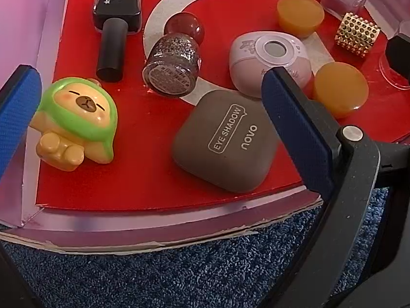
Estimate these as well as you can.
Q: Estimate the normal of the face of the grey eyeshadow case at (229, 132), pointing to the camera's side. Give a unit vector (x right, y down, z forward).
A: (0.13, -0.40, -0.91)
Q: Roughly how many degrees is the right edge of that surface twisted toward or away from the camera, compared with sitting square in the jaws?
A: 1° toward the camera
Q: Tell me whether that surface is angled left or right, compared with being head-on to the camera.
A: right
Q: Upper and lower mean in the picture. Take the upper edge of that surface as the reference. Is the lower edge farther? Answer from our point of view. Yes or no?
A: no
